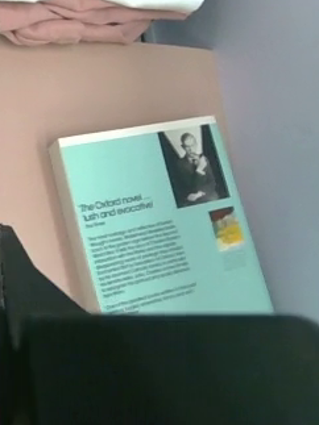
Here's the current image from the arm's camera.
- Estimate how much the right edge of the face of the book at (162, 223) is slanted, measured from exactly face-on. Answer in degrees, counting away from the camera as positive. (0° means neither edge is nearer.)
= 32
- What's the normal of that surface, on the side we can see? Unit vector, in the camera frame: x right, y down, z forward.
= x=0.51, y=-0.15, z=-0.84
